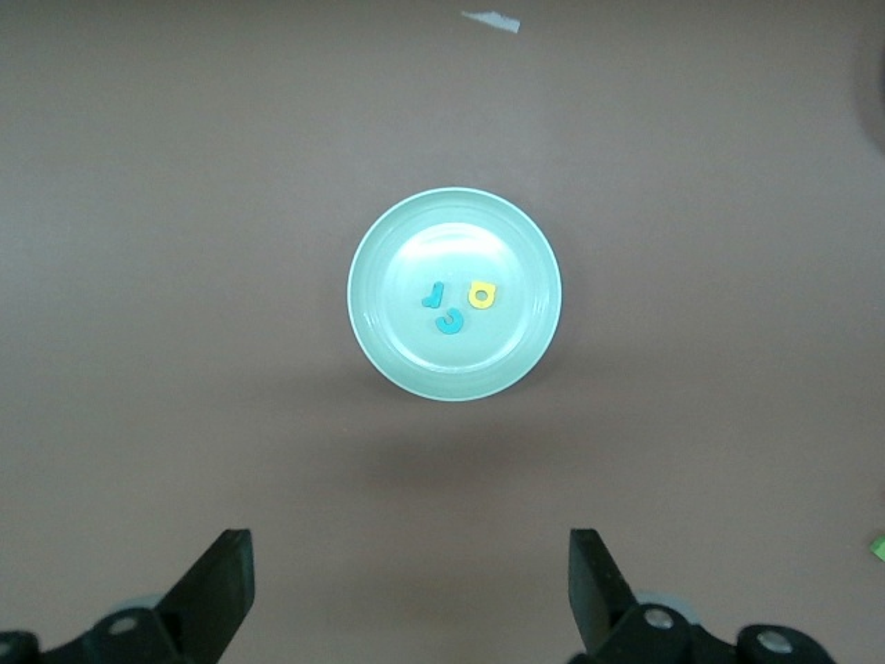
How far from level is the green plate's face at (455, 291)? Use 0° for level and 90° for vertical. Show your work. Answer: Normal (right, down, forward): [-0.01, 0.10, -0.99]
Up: [-0.02, 0.11, -0.99]
Result: 1°
